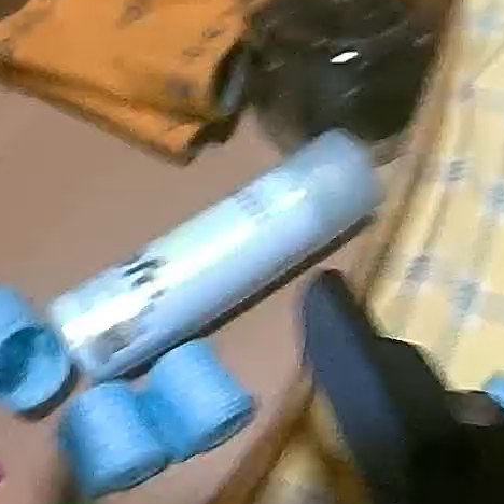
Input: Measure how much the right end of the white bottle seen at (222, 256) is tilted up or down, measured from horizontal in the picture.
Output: 34 degrees up
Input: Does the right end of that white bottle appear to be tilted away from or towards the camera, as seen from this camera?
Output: away
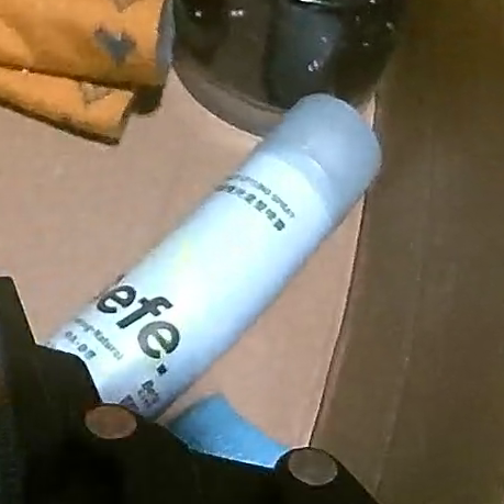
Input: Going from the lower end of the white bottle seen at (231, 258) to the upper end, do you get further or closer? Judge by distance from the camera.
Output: further
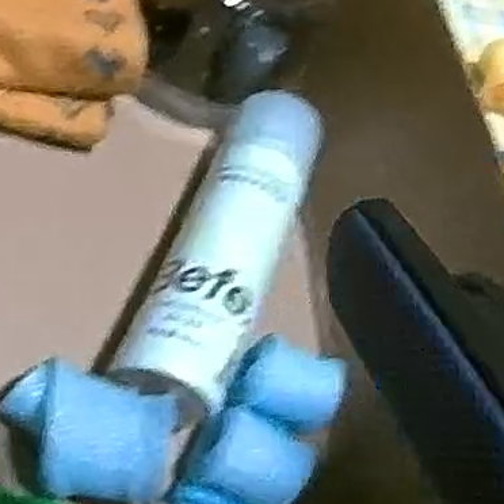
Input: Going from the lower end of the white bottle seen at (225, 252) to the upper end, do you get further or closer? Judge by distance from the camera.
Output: further
